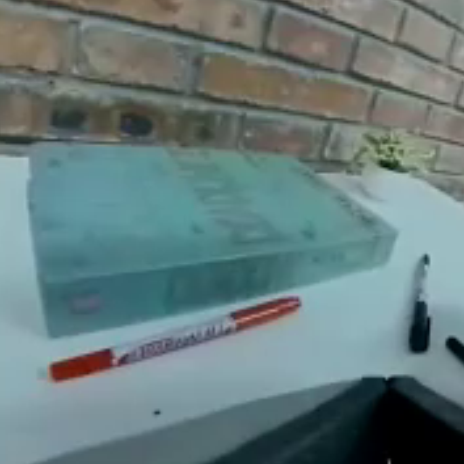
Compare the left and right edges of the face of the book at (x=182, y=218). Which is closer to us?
Left
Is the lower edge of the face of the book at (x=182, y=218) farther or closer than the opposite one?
Closer
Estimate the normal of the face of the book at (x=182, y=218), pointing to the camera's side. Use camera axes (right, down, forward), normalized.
x=0.19, y=-0.85, z=-0.49
